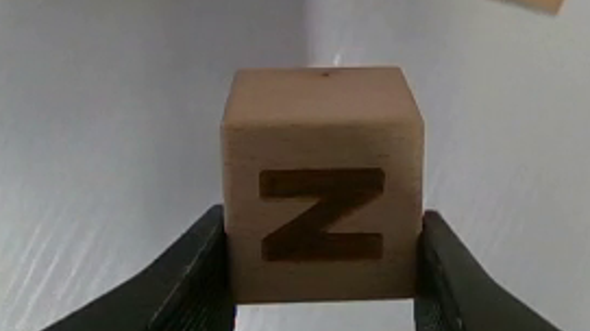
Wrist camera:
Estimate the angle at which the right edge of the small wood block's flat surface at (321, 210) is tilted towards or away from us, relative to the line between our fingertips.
away by 2°
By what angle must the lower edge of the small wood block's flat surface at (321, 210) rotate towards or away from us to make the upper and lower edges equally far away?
turn it towards us by 24°
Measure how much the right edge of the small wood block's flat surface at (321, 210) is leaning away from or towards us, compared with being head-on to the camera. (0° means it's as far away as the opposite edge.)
towards by 1°
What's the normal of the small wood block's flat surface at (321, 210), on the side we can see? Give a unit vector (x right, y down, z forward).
(-0.05, 0.35, -0.94)
